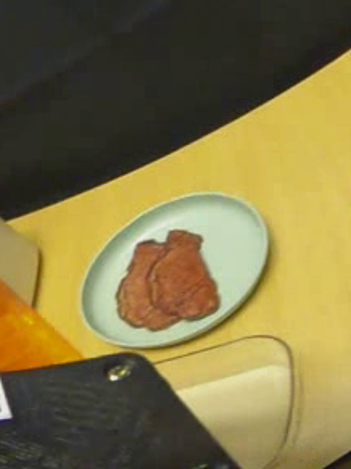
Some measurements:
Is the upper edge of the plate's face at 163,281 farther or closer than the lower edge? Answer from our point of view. farther
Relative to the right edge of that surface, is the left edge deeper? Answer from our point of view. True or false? true
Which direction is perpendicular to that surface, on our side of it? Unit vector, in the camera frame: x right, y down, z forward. [-0.38, -0.48, -0.79]
